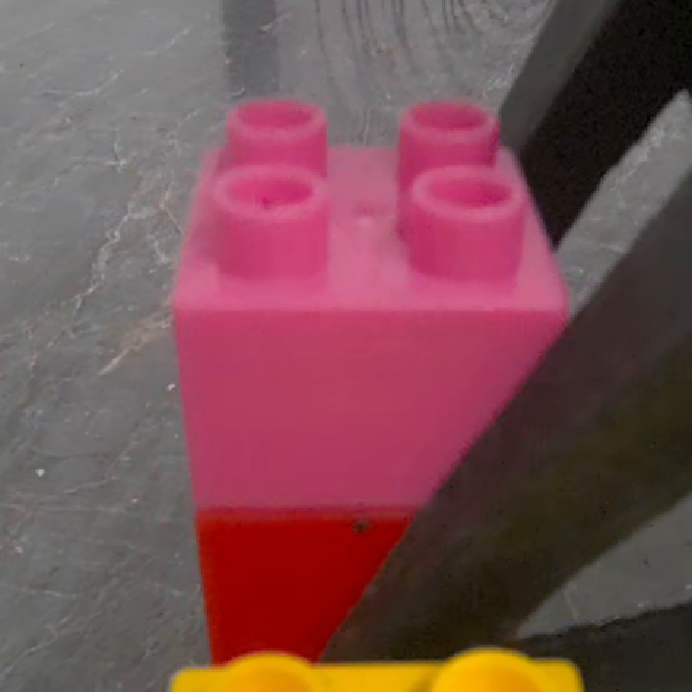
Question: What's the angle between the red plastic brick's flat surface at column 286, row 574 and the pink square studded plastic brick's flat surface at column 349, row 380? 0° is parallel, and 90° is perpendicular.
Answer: 4°

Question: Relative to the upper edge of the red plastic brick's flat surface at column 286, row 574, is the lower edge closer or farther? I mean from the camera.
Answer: farther

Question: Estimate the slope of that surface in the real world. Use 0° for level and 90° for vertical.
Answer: 89°

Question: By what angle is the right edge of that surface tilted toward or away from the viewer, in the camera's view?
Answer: away by 1°

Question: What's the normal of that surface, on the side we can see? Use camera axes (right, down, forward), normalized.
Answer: (0.05, 0.49, -0.87)

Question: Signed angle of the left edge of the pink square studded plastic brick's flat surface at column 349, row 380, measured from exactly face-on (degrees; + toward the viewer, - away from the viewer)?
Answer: 1

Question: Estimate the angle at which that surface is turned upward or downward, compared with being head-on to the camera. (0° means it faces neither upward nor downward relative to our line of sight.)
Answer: down by 29°

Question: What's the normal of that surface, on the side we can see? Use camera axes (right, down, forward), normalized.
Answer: (0.01, 0.45, -0.89)

